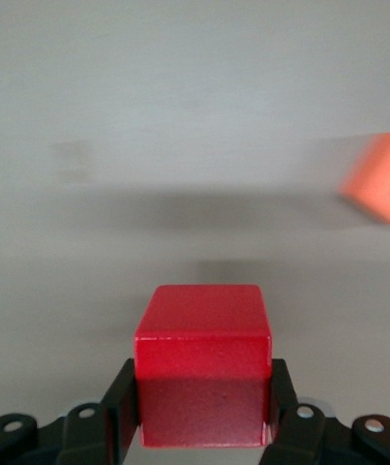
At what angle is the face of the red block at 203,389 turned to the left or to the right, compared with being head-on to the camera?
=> 1° to the left.
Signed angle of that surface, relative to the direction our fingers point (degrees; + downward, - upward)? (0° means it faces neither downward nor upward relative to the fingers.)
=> 7
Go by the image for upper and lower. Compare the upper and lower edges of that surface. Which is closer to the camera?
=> The upper edge.
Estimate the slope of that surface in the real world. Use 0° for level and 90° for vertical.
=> 1°.
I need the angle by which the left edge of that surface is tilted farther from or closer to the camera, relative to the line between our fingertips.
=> 2° closer to the camera.
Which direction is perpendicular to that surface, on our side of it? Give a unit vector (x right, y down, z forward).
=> [-0.05, 0.20, -0.98]
